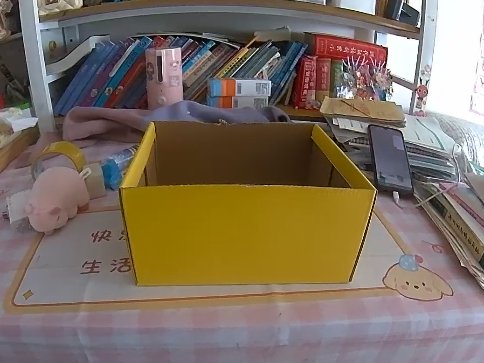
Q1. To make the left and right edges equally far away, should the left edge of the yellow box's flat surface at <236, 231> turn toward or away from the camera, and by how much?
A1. Turn it away from the camera by 6 degrees.

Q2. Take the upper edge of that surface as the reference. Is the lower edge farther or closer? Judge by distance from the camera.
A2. Farther.

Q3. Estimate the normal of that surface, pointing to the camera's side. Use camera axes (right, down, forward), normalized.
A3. [0.10, 0.45, -0.89]

